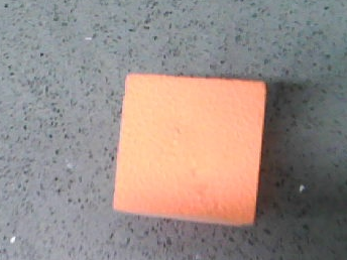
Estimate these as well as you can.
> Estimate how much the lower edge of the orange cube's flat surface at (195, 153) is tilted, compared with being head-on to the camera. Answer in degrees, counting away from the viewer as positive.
-10
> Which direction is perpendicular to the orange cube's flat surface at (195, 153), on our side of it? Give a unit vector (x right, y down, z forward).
[-0.03, -0.22, -0.97]
